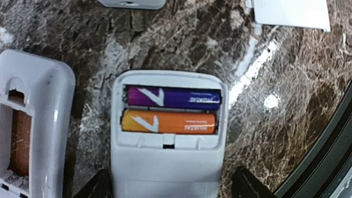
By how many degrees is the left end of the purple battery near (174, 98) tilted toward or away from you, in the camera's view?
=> Toward me by 4 degrees.
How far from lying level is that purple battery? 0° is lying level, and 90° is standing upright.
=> 1 degree.
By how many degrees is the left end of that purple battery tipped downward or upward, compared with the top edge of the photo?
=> Upward by 4 degrees.
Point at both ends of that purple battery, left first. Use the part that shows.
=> (127, 95) and (220, 101)
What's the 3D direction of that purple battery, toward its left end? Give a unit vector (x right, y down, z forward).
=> (-1.00, -0.06, -0.08)
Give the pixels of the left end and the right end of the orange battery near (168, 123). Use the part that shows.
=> (122, 120) and (215, 123)
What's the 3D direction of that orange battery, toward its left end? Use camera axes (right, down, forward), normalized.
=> (-1.00, -0.04, -0.08)
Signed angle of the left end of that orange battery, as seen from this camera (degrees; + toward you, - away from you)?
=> 3
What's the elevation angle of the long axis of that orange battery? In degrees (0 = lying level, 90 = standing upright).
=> 1 degree.
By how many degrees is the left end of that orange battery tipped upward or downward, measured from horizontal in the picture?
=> Upward by 2 degrees.
